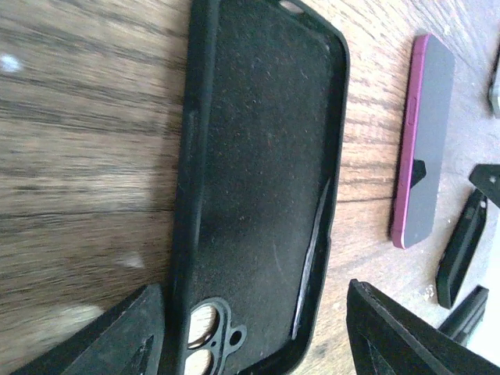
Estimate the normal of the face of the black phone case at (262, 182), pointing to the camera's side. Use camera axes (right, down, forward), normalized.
[0.68, 0.16, -0.72]
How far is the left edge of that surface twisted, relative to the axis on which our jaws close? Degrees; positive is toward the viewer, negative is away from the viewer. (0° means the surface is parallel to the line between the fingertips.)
43
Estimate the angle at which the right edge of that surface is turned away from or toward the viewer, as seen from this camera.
45° away from the viewer
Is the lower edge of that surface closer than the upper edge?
no
